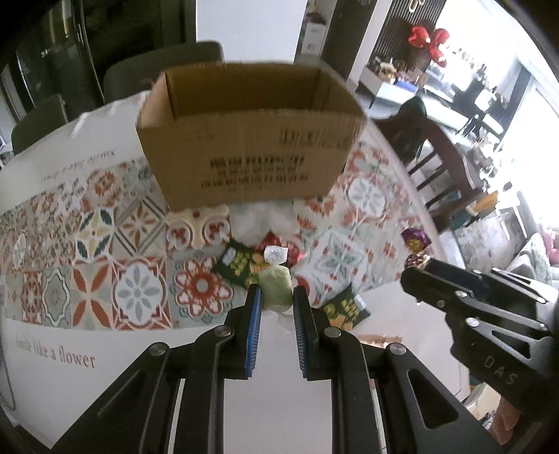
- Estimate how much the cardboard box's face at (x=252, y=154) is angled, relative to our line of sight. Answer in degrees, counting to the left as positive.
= -9
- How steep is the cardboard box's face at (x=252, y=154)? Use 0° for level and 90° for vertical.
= 89 degrees
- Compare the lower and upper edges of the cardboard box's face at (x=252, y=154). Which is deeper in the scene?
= the lower edge
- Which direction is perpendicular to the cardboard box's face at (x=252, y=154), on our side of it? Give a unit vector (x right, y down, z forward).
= x=0.17, y=0.90, z=-0.41
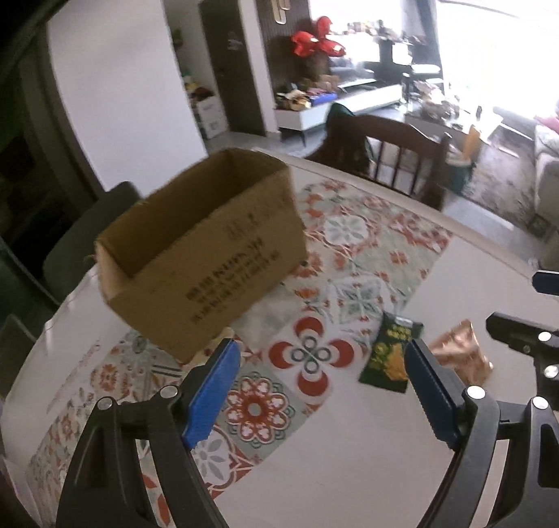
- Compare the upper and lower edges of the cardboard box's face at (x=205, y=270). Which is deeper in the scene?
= the lower edge
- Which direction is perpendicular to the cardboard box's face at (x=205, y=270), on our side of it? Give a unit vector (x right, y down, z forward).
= x=0.62, y=0.51, z=-0.60
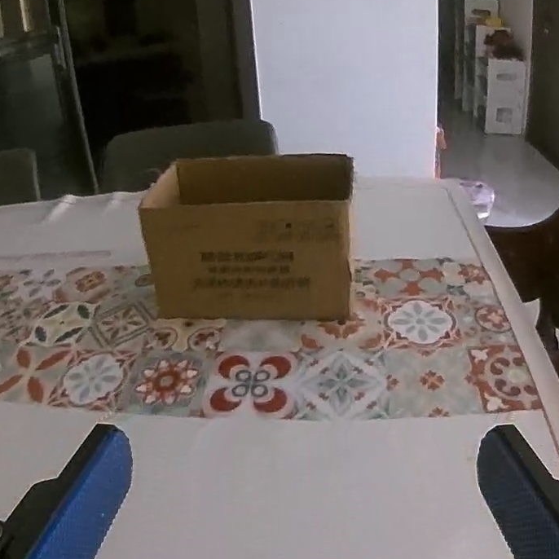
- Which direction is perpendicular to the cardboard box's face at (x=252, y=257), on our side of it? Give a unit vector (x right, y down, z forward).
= x=-0.14, y=0.56, z=-0.82
